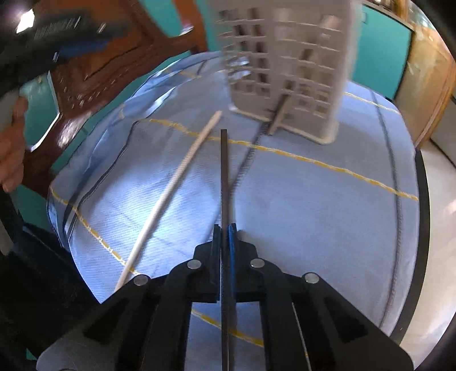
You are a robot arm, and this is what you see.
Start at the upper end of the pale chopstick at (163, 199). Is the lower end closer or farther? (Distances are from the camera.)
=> closer
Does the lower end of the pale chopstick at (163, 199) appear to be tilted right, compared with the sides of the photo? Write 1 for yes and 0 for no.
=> 0
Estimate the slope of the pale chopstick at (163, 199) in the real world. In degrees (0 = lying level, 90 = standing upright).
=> 1°
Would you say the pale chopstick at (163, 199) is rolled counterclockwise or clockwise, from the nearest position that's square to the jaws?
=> clockwise
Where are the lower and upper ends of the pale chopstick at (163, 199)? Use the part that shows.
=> (118, 291) and (220, 110)
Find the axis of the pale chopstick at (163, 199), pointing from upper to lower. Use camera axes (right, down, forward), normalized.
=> (-0.39, 0.82, -0.42)
